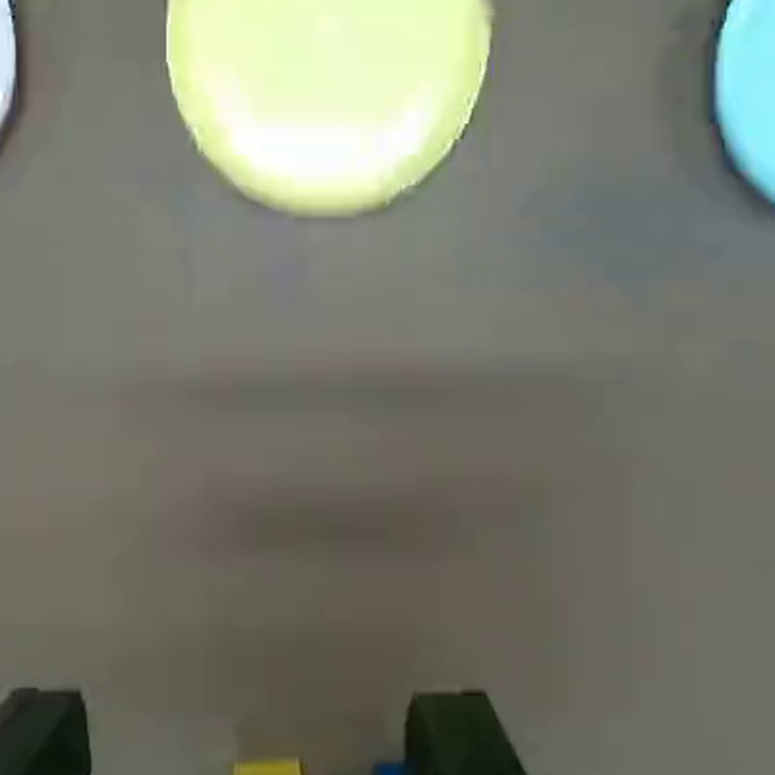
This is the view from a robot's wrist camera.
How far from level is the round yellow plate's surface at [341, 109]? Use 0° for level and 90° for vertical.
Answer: 2 degrees.
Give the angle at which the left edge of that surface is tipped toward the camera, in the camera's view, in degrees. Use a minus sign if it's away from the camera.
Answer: 1
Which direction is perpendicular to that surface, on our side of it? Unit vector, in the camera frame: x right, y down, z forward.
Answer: [0.09, 0.13, -0.99]
